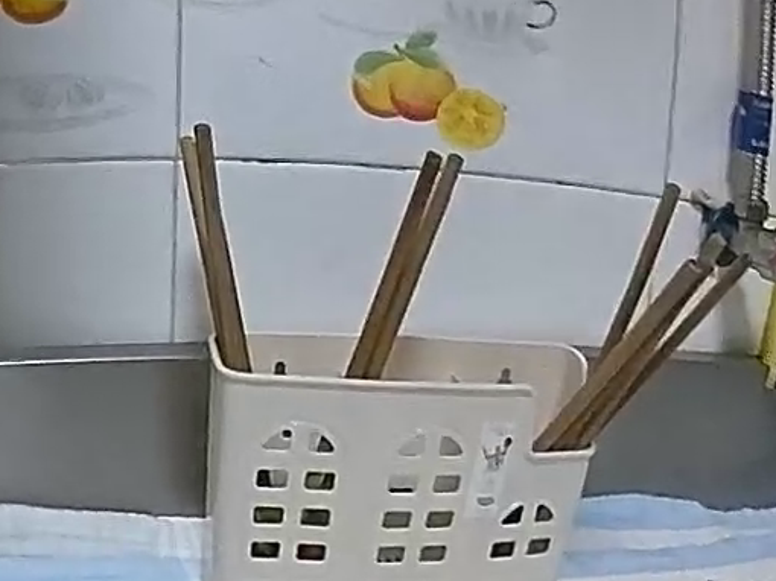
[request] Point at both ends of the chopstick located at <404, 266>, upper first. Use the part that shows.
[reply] <446, 150> and <360, 382>
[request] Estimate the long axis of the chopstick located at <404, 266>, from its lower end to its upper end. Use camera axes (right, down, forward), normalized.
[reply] [0.35, -0.91, -0.23]
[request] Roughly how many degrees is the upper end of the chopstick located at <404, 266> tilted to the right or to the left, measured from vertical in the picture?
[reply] 20 degrees to the right.
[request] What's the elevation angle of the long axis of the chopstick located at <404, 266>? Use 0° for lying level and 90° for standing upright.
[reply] 76 degrees.
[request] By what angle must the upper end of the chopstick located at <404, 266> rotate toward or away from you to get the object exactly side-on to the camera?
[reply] Turn it 12 degrees away from me.
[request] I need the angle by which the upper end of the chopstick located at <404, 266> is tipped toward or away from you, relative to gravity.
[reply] 0 degrees.
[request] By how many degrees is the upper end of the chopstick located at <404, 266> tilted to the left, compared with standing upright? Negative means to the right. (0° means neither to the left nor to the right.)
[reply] -14
